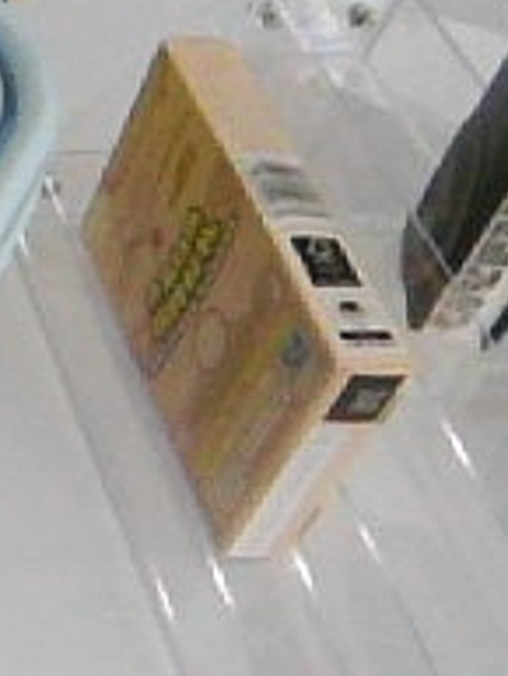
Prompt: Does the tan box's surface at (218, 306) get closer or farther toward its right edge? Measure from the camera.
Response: Closer.

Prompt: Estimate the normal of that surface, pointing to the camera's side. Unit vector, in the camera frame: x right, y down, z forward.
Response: [-0.87, -0.03, -0.50]

